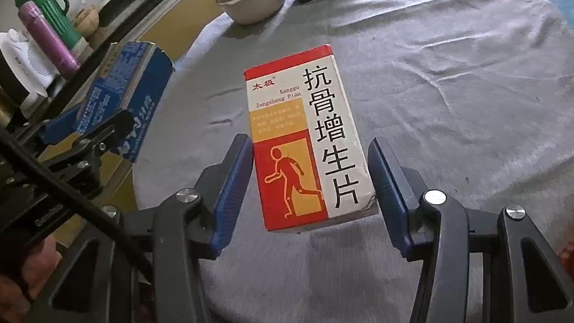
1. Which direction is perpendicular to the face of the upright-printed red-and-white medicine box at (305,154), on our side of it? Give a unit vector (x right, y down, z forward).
[-0.26, -0.36, -0.90]
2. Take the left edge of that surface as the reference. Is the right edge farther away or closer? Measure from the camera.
closer
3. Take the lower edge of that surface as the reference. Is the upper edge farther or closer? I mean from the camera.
farther
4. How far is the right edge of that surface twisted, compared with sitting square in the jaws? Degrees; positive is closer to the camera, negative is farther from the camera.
12
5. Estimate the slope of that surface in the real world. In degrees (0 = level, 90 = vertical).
14 deg
